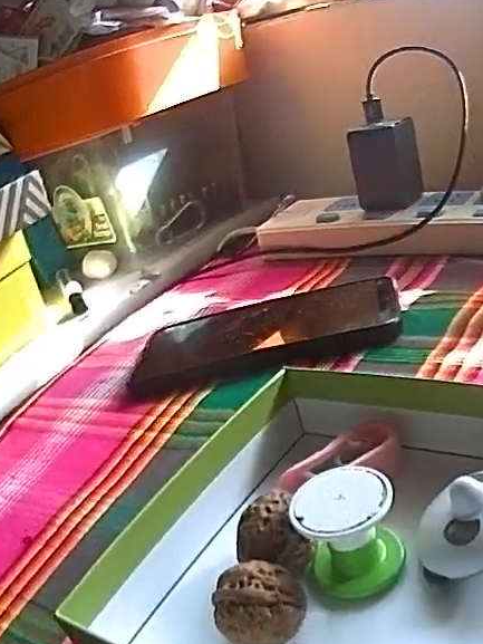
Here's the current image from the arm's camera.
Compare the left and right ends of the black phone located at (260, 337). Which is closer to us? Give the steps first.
Ends: right (401, 302); left (121, 380)
Axis, left to right (right, down, forward): (0.95, -0.25, -0.15)
Result: Right.
